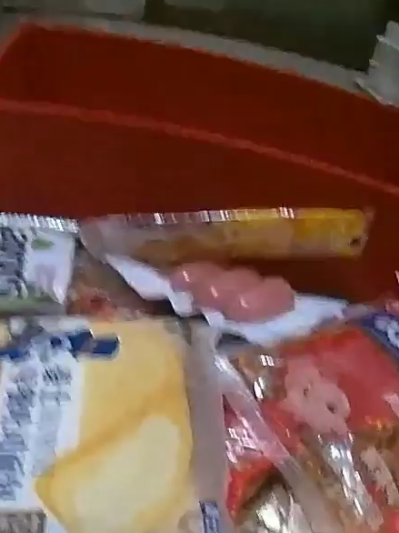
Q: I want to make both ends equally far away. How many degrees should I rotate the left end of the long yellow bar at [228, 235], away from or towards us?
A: Turn it away from us by 7 deg.
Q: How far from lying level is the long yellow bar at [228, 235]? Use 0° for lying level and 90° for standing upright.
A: 16 deg.
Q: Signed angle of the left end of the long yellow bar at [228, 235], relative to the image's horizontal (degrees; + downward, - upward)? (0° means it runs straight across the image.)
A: 2
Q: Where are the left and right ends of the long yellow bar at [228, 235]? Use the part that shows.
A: [82, 246] and [374, 235]
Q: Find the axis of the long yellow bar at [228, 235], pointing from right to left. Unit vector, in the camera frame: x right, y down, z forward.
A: (-0.99, 0.08, -0.08)
